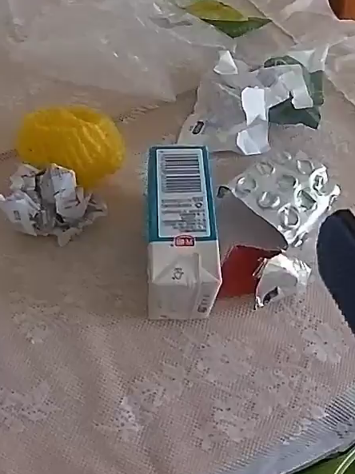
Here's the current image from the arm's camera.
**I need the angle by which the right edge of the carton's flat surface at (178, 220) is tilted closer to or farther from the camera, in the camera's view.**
3° farther

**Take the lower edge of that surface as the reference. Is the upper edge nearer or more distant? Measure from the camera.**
more distant

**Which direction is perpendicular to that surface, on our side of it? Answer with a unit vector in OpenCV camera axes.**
[0.04, -0.48, -0.88]

